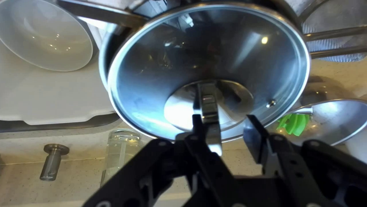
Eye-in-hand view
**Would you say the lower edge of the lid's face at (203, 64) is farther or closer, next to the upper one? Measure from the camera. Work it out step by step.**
Normal (right, down, forward): [0.02, 0.68, -0.73]
Result: farther

